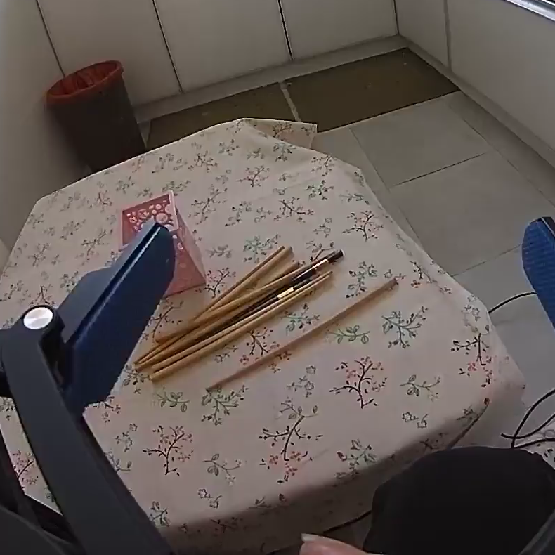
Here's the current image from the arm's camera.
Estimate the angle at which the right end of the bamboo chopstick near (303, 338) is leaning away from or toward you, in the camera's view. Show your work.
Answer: Ends: right (396, 279); left (207, 389)
Axis, left to right (right, down, forward): [0.86, -0.50, 0.09]
Result: 4 deg away
